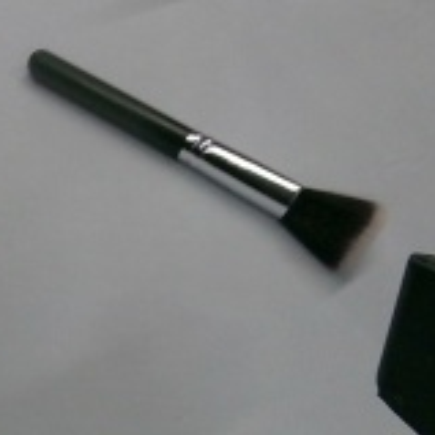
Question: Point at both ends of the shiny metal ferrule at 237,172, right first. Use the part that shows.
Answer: 292,202 and 184,144

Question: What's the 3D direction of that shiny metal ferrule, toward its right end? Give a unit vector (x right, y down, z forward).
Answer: [0.86, 0.50, -0.10]

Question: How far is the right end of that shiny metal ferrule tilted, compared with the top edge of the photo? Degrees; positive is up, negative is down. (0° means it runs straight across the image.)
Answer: -28

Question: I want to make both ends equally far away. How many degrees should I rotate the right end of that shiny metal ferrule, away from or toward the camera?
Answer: Turn it 6° away from the camera

